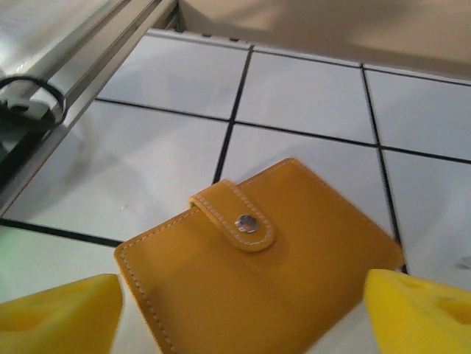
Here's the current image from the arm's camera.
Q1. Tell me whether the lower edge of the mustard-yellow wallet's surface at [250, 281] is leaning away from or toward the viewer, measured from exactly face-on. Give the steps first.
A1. Normal (right, down, forward): x=0.10, y=-0.62, z=-0.78
Result: toward

